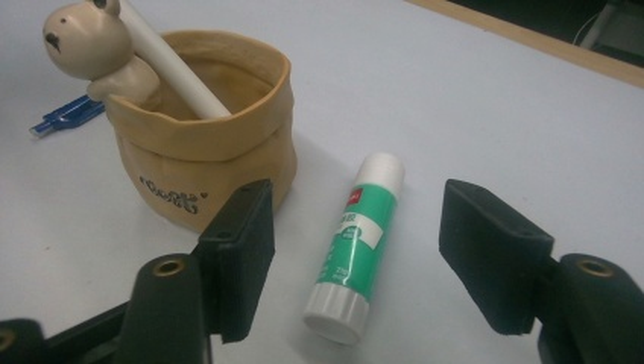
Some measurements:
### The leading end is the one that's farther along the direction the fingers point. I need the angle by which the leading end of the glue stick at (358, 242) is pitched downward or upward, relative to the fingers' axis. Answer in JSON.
{"direction": "up", "degrees": 31}

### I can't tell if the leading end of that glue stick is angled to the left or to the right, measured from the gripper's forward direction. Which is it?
right

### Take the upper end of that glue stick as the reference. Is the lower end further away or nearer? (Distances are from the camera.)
nearer

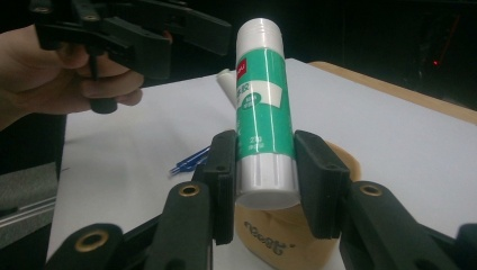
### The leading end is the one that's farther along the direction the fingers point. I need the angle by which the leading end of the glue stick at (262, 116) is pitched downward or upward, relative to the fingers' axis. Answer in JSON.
{"direction": "up", "degrees": 43}

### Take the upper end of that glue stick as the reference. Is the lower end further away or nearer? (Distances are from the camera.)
nearer

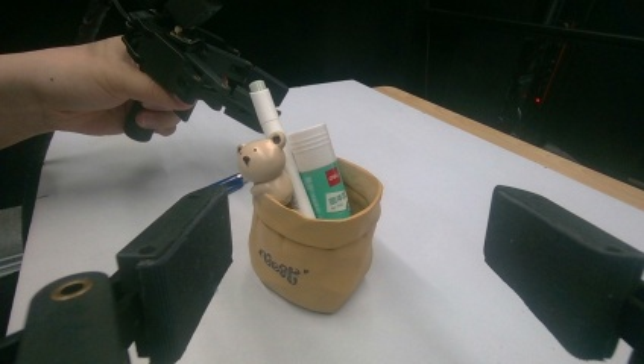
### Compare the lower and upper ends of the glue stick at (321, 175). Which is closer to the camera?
upper

